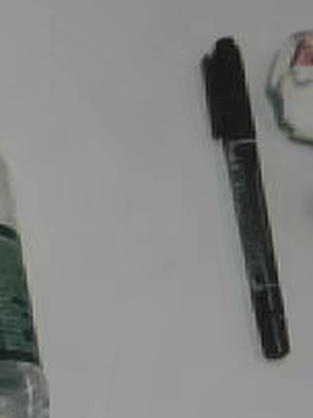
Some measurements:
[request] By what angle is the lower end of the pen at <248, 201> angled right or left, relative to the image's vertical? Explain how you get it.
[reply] Ends: lower <278, 358>; upper <217, 41>
Result: 11° right
